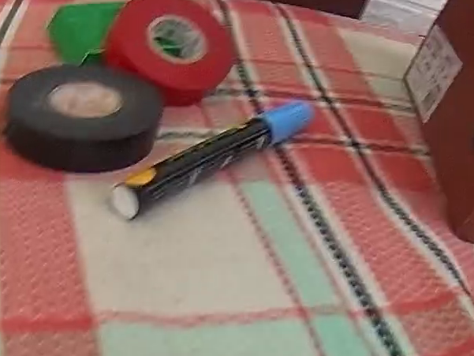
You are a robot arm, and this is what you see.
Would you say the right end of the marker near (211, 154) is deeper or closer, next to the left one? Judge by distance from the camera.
deeper
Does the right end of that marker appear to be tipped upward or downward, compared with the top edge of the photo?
upward
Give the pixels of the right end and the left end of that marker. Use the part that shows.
(313, 108) and (113, 207)
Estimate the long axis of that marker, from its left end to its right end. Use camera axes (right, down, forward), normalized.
[0.59, -0.33, 0.74]
